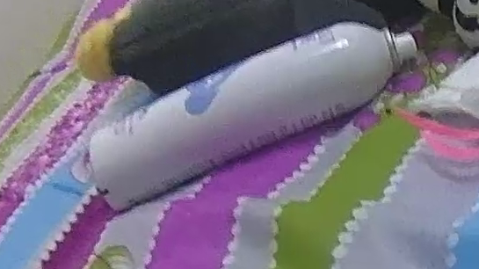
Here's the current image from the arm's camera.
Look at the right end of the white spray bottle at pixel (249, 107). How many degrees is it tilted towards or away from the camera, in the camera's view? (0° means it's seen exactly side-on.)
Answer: 6 deg towards the camera
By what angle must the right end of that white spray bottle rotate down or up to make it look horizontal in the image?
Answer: turn it 24 deg down
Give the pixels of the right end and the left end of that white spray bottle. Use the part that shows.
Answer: (416, 41) and (91, 187)
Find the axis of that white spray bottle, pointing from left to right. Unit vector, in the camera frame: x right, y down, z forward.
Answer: (0.92, -0.38, -0.12)
